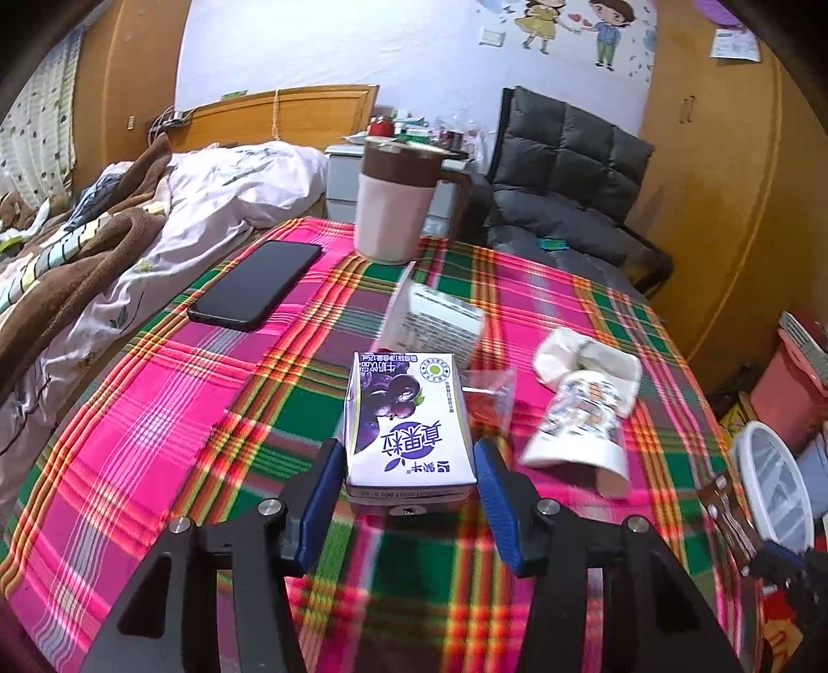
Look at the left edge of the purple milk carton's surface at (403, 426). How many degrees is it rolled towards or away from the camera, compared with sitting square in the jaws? 2° towards.
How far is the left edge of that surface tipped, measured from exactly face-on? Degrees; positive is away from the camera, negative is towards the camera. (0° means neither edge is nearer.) -2
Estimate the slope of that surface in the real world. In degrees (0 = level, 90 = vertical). 6°.
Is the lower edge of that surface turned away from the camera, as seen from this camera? No.
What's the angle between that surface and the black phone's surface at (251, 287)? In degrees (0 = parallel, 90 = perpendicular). 6°.
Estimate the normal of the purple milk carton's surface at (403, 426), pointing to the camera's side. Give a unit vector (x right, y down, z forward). (0.06, -0.77, -0.64)
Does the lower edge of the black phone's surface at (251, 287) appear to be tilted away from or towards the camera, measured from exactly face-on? Towards.
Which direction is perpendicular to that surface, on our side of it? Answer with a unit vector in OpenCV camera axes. (0.15, -0.78, -0.61)
